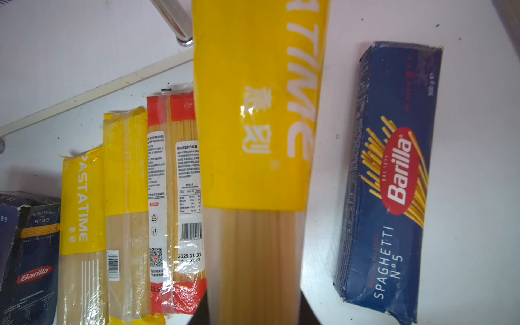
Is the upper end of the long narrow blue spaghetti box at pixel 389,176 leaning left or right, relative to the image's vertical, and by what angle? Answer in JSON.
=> {"direction": "right", "degrees": 6}
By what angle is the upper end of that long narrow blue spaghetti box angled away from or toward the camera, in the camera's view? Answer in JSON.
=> {"direction": "away", "degrees": 7}
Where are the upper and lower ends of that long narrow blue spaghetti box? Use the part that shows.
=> 405,34 and 373,315
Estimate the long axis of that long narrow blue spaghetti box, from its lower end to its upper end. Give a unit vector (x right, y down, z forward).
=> x=0.16, y=-0.98, z=0.07
